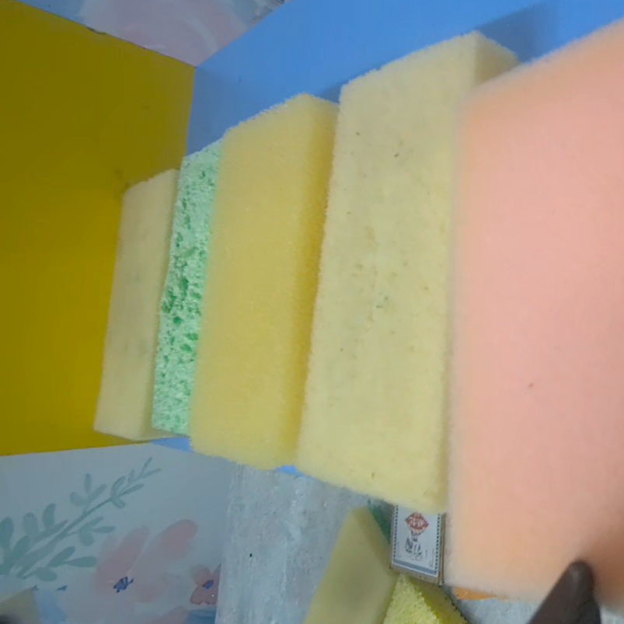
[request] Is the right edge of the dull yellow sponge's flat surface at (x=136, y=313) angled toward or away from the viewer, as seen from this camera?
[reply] Toward.
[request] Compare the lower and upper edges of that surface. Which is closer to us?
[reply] Lower.
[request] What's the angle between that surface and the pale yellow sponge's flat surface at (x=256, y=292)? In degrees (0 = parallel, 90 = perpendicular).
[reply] 0 deg.
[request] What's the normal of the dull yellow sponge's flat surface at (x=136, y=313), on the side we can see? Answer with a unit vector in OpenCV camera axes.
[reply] [-0.91, -0.09, -0.40]
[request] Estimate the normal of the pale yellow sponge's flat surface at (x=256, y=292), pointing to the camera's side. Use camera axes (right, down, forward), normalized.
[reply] [-0.91, -0.08, -0.40]
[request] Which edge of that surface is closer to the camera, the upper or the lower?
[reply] Lower.
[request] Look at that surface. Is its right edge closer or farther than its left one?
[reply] Closer.
